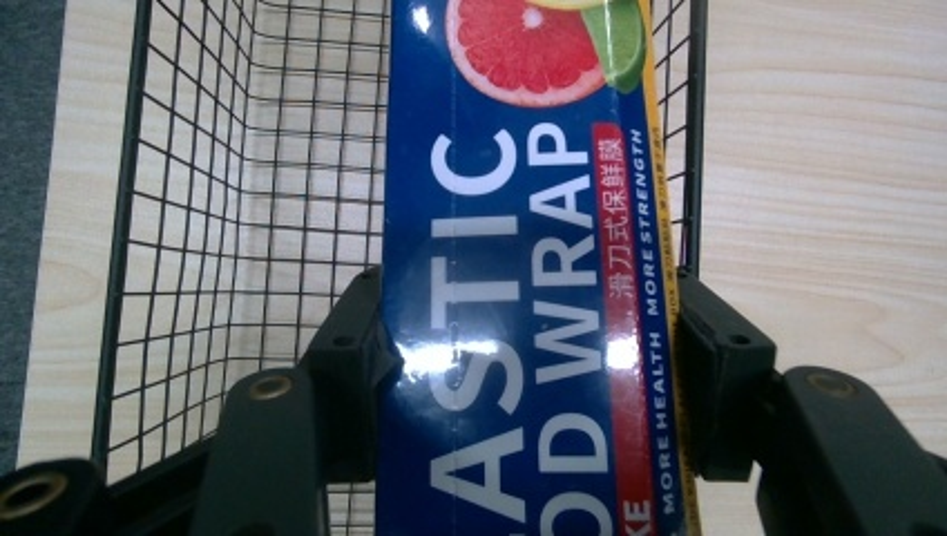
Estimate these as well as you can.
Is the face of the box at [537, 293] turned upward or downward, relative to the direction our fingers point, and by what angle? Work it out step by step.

Normal (right, down, forward): (-0.04, -0.21, -0.98)
Fingers: (0.00, -0.30, 0.95)
Result: 29° upward

